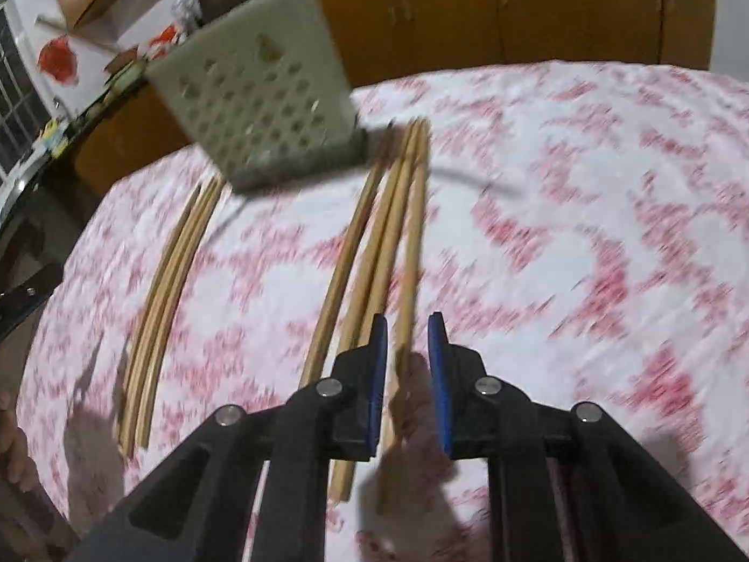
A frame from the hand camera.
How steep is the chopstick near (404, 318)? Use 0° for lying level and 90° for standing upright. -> 1 deg
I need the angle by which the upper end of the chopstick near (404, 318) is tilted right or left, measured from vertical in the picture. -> Right by 7 deg
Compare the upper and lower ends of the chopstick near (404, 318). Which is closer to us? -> Lower
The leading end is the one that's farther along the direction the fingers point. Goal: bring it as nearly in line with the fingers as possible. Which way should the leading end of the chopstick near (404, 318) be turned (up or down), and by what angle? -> Turn it down by 38 deg
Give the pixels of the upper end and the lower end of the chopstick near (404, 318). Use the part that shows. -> (427, 121) and (380, 511)
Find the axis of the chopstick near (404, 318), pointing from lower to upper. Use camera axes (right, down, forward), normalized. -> [0.16, -0.85, 0.50]
